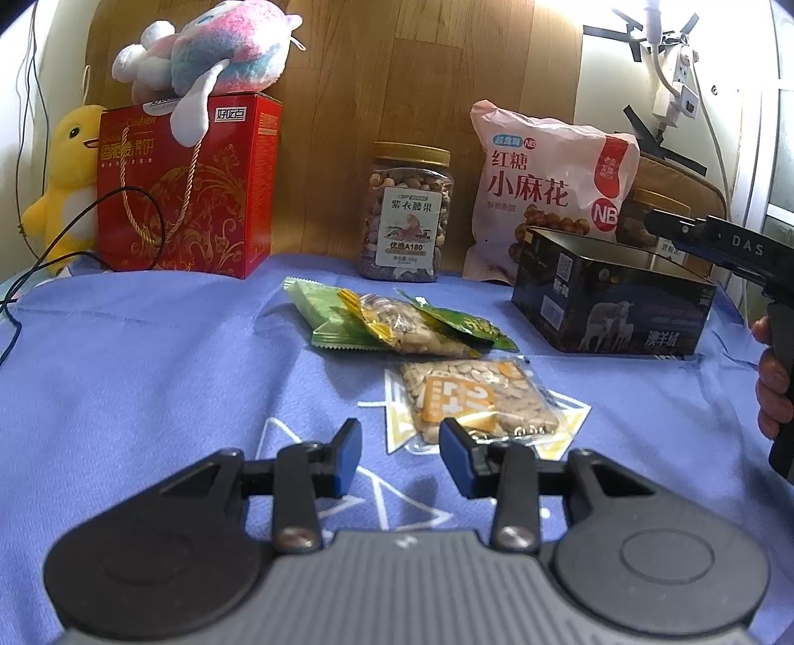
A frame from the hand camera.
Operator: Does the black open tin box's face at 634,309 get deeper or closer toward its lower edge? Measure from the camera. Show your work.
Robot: Normal (right, down, forward): (0.09, 0.42, -0.90)
Result: Deeper
